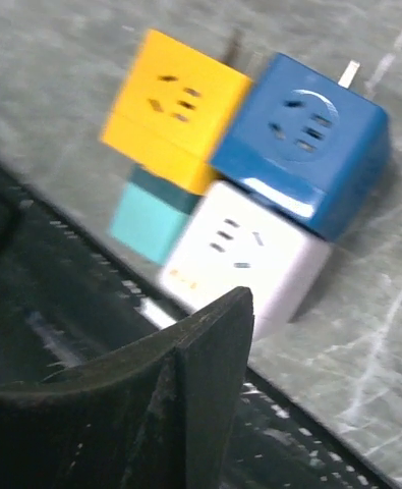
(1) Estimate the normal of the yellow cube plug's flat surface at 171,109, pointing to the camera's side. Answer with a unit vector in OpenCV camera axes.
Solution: [-0.50, 0.01, -0.87]
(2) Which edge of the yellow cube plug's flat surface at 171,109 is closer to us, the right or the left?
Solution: Right.
